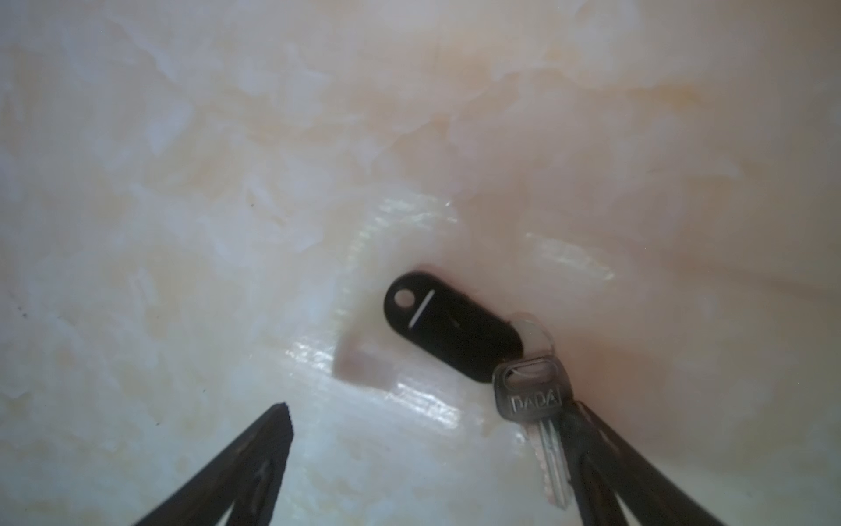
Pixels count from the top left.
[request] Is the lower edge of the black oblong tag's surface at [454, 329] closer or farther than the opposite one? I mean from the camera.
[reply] farther
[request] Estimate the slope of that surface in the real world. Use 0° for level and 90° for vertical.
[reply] 3 deg
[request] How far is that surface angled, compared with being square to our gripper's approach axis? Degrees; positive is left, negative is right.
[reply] 12
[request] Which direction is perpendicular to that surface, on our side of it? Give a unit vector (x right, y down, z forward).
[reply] x=-0.20, y=0.14, z=-0.97
